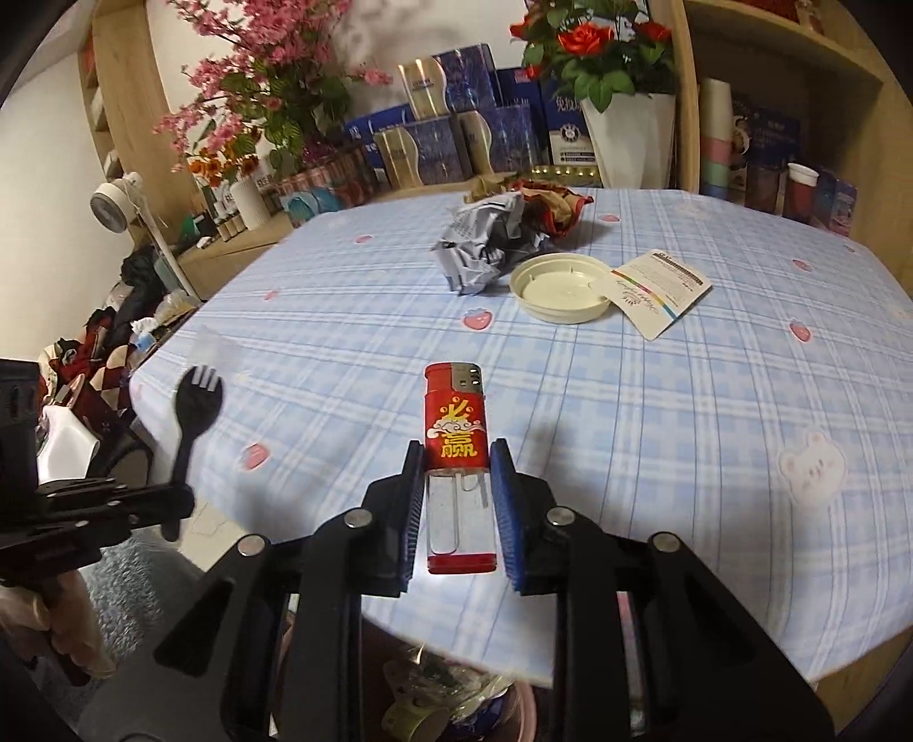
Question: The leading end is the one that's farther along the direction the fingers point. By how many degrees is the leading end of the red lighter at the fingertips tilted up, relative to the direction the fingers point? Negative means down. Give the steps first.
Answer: Ends: upper (451, 362); lower (462, 573)
Axis, lower to upper (right, down, forward): [-0.05, -0.80, 0.59]
Fingers: [0.00, -0.27, 0.96]
Result: 38

